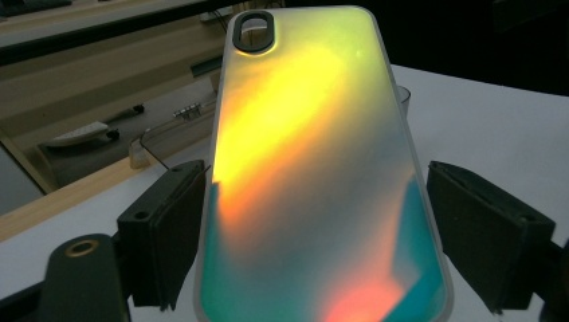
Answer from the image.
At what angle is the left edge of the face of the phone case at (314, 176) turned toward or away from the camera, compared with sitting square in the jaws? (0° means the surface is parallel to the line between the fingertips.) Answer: away by 2°
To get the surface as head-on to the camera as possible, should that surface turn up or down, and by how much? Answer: turn it down by 23°
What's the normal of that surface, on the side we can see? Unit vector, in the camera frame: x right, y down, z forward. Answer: x=-0.04, y=-0.44, z=-0.90
